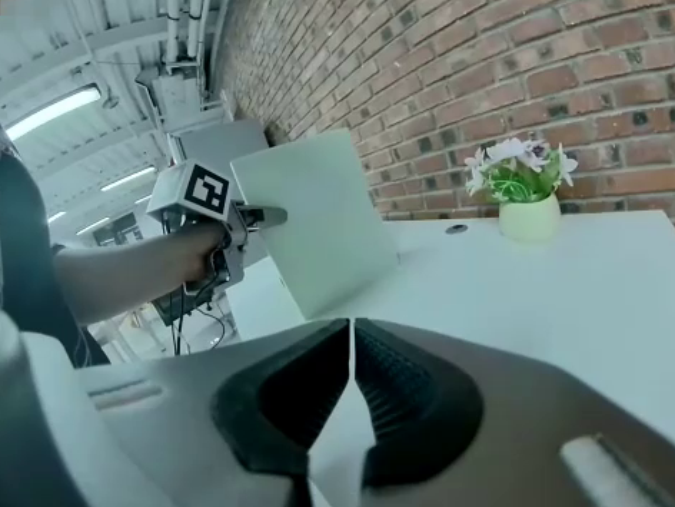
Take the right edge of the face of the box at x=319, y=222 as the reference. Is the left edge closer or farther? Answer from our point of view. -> closer
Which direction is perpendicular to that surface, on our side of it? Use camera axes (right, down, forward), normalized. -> [0.40, 0.15, -0.90]
